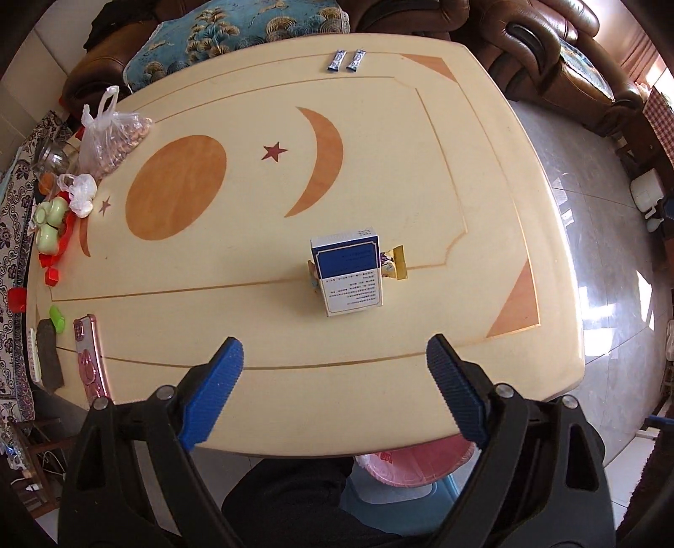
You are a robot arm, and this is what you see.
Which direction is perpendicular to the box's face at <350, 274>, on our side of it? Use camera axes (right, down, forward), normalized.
[0.12, 0.55, -0.83]

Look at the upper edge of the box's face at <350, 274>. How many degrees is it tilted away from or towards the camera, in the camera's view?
34° towards the camera.

